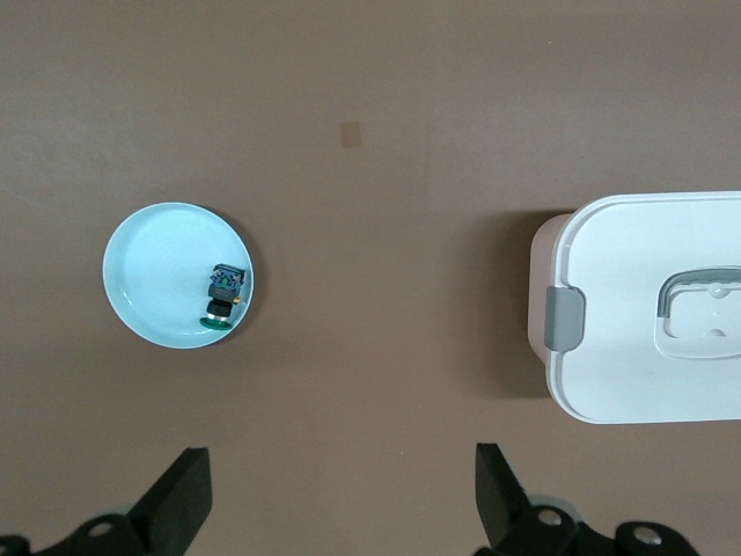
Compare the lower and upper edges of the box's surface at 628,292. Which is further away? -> The lower edge.
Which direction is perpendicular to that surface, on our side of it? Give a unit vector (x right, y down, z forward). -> x=0.03, y=0.18, z=-0.98
